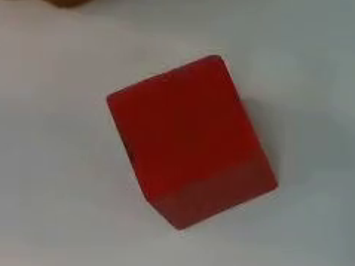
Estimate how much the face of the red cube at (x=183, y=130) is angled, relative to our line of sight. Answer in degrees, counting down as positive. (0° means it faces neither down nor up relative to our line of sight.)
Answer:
-22
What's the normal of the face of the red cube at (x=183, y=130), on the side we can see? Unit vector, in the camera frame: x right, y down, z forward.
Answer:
[-0.23, -0.35, -0.91]
